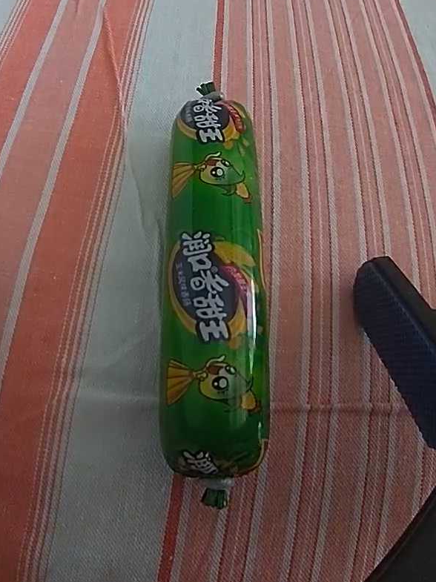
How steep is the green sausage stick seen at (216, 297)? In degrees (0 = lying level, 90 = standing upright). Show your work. Ends: lower (211, 508); upper (211, 83)
Axis, upper to lower (right, down, forward): [0.01, 0.97, -0.24]
Up: [0.12, -0.27, -0.96]
Result: 1°
